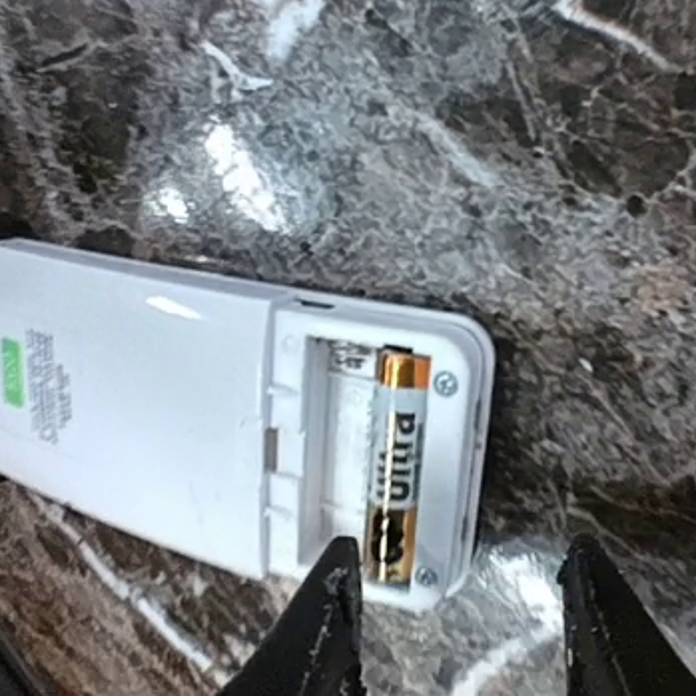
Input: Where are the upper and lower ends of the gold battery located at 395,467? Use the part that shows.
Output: 405,351 and 387,584
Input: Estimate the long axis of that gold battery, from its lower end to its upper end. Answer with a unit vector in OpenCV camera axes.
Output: [0.07, -0.97, -0.22]
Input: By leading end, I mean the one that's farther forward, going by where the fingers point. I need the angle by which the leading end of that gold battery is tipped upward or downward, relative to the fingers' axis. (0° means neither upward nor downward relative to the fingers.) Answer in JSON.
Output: {"direction": "up", "degrees": 66}
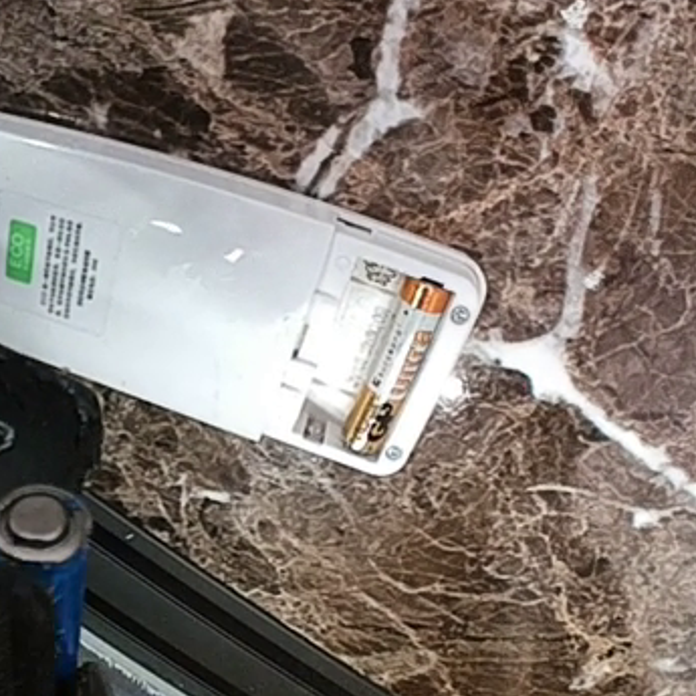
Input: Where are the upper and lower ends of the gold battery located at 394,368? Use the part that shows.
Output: 430,283 and 355,451
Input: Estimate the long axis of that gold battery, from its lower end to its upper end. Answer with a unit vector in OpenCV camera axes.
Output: [0.35, -0.84, -0.42]
